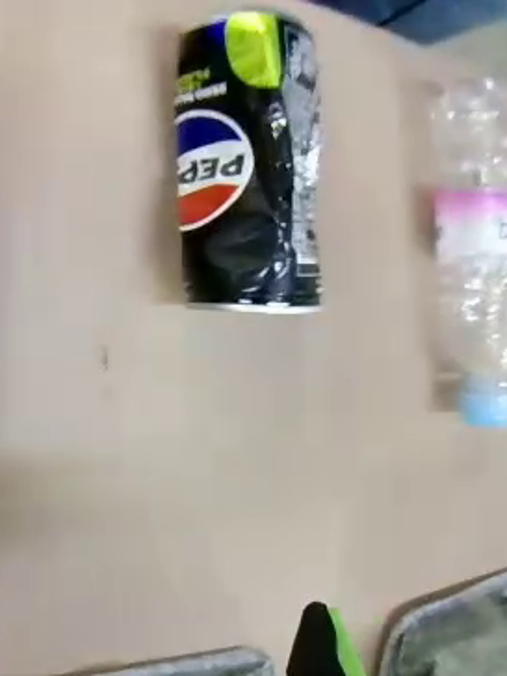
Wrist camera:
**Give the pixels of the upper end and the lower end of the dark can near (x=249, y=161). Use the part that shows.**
(x=245, y=11) and (x=247, y=311)

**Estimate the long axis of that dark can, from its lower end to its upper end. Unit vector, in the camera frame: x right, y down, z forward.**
(0.05, -1.00, -0.02)

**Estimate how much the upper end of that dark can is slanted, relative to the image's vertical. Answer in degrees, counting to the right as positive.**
0

